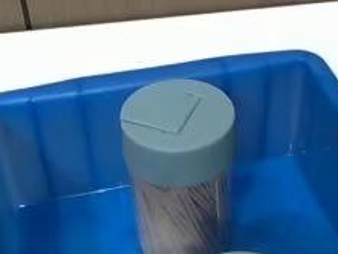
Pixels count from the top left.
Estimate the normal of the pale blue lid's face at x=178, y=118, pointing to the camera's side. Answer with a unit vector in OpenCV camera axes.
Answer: [0.01, -0.76, -0.66]
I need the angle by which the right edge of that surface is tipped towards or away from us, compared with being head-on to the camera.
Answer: 2 degrees away
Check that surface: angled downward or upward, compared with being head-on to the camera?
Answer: Up
